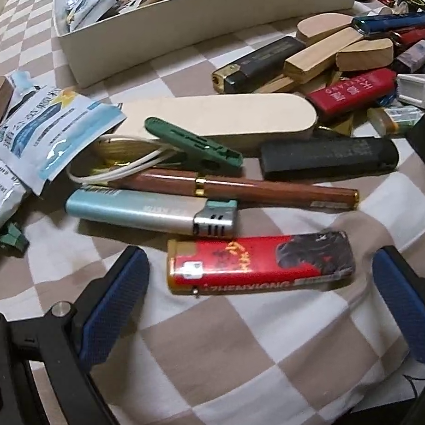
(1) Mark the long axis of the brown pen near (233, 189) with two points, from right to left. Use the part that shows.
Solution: (359, 201) and (107, 174)
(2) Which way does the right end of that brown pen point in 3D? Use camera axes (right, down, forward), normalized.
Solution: (0.99, 0.11, -0.08)
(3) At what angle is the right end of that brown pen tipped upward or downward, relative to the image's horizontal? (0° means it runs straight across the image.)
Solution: downward by 6 degrees
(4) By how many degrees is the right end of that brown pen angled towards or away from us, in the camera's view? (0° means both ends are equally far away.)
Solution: towards us by 1 degree
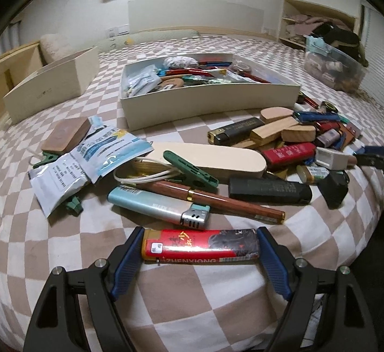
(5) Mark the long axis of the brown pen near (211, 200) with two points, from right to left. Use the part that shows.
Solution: (284, 218) and (137, 180)
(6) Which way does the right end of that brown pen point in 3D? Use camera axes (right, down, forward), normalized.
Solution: (0.95, 0.23, -0.19)
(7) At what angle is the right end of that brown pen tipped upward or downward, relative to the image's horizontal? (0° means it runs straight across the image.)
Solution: downward by 14 degrees
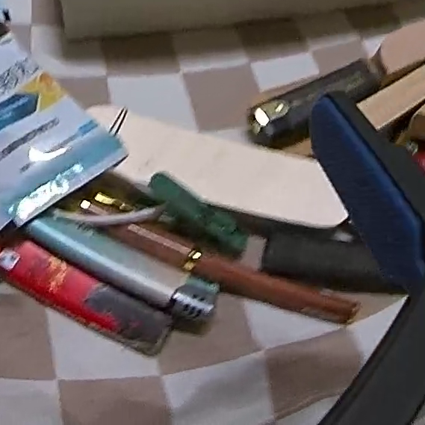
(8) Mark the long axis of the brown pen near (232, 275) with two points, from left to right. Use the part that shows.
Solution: (112, 221) and (356, 314)
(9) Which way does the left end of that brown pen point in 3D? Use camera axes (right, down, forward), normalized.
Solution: (-0.91, -0.42, -0.06)
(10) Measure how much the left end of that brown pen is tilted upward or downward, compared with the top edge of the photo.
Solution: upward by 21 degrees
